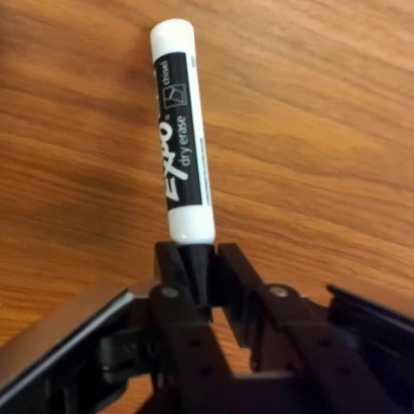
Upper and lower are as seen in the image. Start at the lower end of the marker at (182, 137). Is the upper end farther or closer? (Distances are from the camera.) farther
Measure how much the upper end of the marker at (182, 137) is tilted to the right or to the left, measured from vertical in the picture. 5 degrees to the left
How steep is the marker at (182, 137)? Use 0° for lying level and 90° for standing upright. 35 degrees
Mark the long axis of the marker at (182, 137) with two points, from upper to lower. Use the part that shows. (171, 19) and (192, 245)
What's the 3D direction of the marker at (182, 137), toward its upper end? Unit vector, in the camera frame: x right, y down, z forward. [-0.10, -0.97, 0.23]
